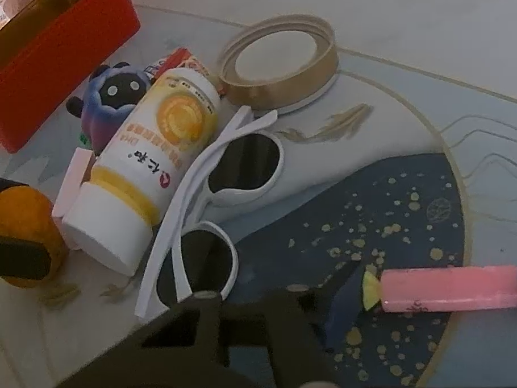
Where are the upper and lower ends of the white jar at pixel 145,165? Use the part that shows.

203,75 and 96,260

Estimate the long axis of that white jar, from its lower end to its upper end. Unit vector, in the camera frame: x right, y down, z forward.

(0.38, -0.82, 0.44)

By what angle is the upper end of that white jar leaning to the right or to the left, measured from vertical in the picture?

30° to the right

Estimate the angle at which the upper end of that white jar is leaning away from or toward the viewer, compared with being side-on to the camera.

23° away from the viewer

